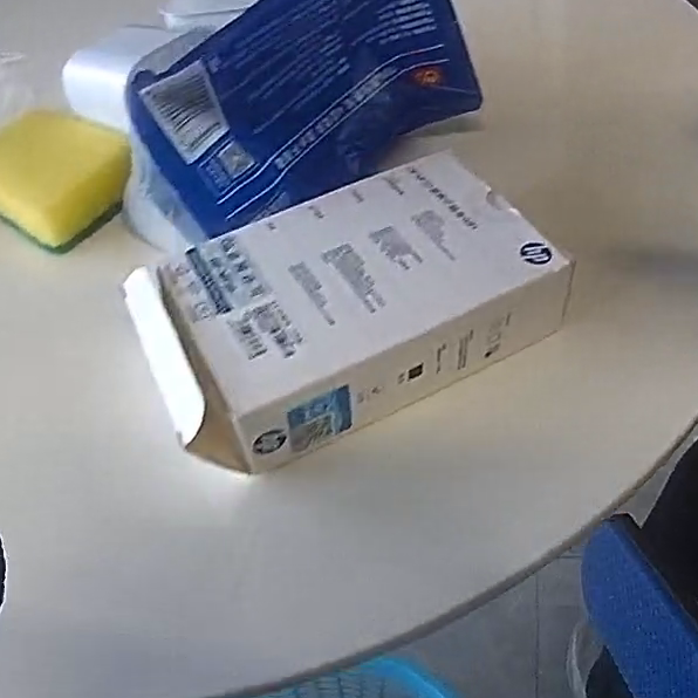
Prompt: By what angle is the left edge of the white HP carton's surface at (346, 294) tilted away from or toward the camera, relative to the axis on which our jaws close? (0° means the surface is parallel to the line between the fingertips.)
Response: Away by 7°.

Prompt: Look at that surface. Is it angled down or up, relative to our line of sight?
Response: Up.

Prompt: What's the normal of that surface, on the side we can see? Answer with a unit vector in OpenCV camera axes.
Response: (-0.05, -0.63, -0.77)

